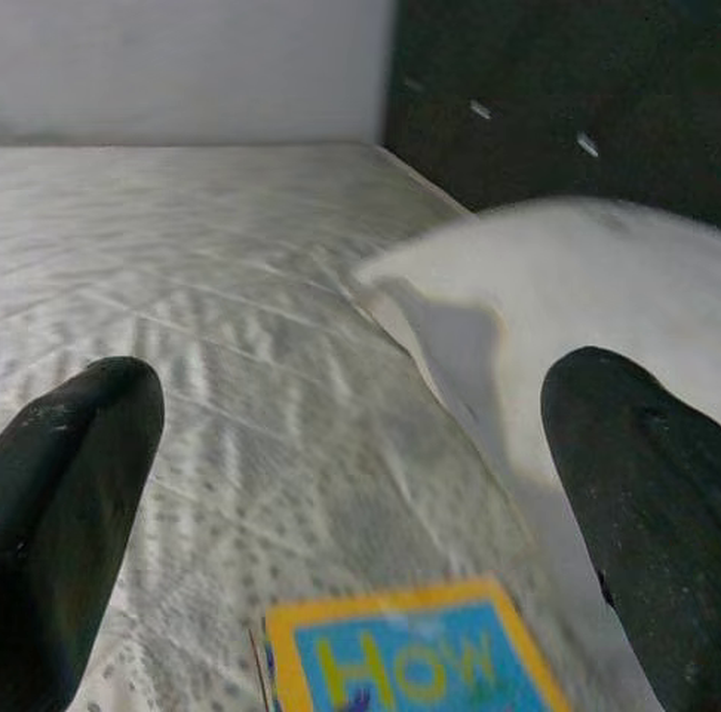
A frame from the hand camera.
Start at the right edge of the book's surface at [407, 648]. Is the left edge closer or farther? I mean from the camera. Closer
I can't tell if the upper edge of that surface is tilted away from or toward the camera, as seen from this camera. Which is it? Away
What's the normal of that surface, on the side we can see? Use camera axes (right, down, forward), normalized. [0.11, -0.84, -0.54]
